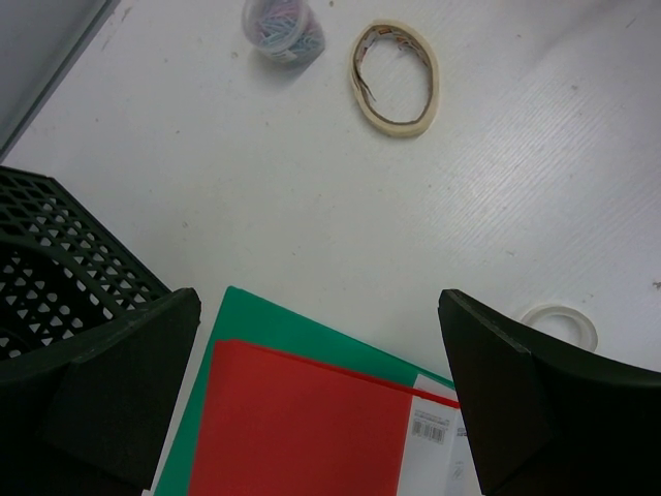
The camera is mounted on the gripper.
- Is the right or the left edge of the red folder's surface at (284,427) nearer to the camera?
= right
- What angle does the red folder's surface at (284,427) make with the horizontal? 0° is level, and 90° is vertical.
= 8°
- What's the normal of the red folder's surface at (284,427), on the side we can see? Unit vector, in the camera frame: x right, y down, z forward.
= x=-0.39, y=-0.10, z=-0.91
